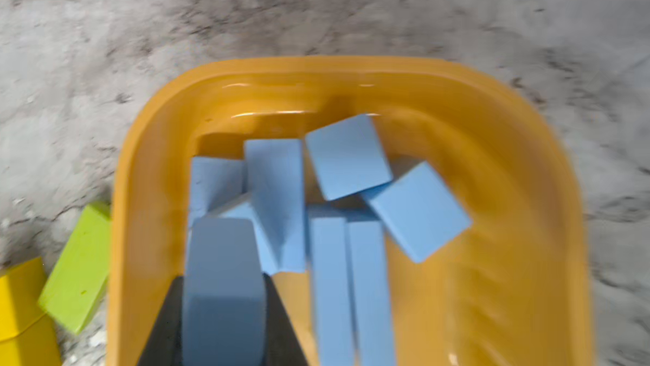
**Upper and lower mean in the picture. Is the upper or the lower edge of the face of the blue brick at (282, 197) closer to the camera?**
the upper edge

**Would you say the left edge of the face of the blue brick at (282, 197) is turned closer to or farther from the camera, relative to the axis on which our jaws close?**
farther from the camera

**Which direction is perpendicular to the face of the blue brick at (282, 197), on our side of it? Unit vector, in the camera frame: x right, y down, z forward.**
x=0.04, y=0.11, z=-0.99

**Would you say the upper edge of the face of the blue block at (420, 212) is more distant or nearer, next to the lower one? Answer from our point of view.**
nearer

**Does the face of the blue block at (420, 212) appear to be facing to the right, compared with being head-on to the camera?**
yes

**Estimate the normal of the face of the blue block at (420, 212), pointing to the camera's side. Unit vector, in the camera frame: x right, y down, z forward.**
x=0.11, y=0.14, z=-0.98

